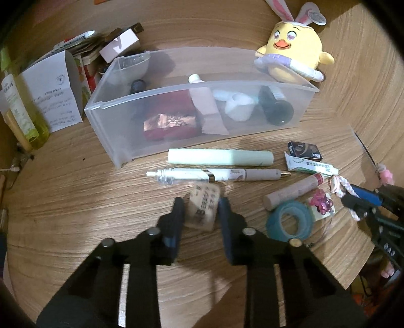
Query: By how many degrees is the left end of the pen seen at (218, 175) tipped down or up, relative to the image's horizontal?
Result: 0 degrees.
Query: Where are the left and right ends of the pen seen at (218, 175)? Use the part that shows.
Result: (146, 174) and (290, 174)
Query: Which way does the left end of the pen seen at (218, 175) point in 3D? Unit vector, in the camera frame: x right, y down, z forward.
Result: [-1.00, -0.01, -0.03]
